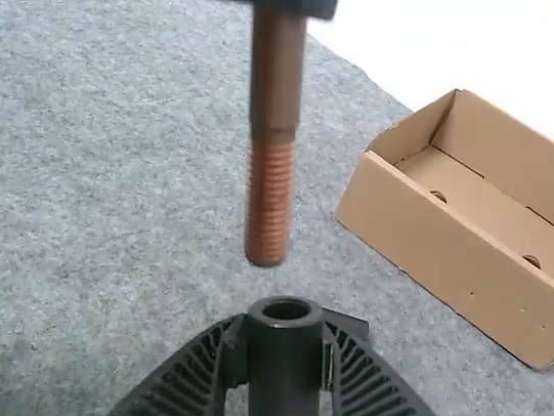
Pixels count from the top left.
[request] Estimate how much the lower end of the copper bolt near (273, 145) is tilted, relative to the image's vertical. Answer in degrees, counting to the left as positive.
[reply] 3
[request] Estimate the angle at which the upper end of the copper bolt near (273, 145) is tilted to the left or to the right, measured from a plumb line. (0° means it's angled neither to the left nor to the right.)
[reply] left by 12°
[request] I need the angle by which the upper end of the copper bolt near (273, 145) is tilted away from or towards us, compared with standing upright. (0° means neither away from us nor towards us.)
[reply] away by 5°
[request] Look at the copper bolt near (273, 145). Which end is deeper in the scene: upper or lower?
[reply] lower
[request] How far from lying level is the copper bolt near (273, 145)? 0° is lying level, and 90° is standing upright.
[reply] 77°
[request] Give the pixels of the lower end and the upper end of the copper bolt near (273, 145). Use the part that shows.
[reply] (267, 266) and (280, 8)
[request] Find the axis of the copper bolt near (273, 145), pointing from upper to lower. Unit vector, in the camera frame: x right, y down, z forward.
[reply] x=-0.05, y=0.79, z=0.62
